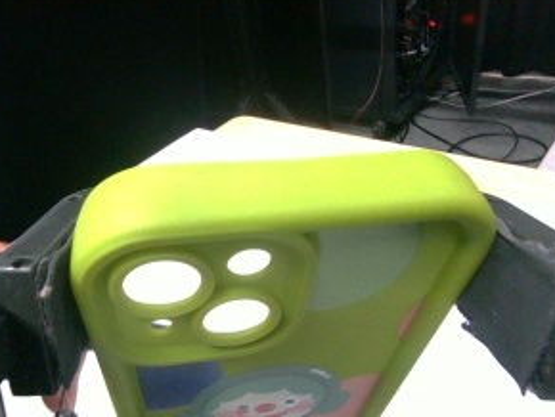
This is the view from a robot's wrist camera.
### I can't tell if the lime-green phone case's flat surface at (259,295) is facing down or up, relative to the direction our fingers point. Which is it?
down

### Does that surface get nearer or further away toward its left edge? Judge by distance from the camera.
nearer

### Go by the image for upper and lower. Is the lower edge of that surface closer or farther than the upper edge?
farther

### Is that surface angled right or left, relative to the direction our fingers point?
right

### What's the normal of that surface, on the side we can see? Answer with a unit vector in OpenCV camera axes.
x=0.23, y=0.61, z=-0.76

